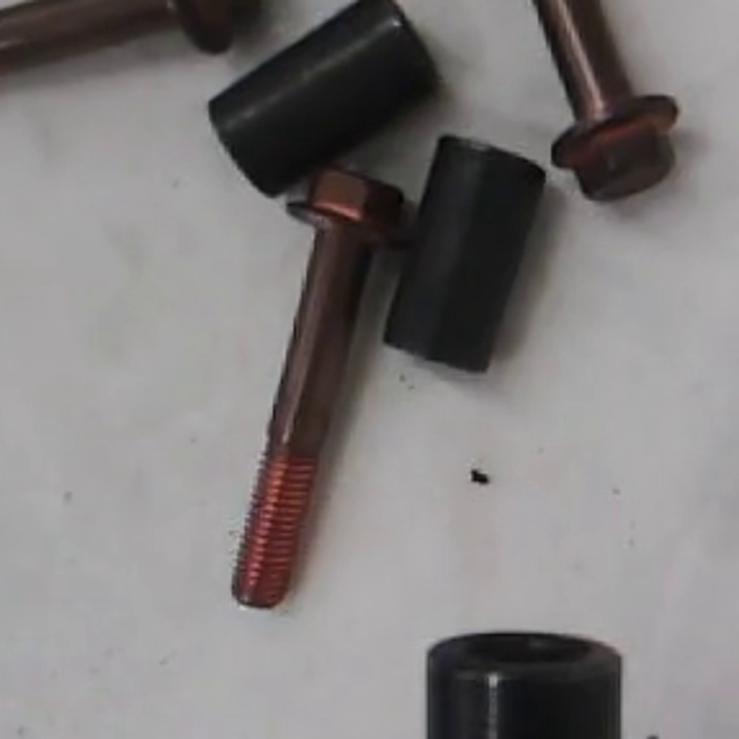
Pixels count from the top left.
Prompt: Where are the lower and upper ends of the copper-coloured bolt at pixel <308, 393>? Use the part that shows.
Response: <256, 607> and <360, 176>

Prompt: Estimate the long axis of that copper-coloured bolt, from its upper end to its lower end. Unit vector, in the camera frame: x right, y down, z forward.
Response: x=-0.24, y=0.96, z=0.12

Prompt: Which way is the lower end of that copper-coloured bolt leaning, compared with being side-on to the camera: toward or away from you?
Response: Away from me.

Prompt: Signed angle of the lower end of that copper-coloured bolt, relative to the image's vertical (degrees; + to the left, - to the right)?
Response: 14

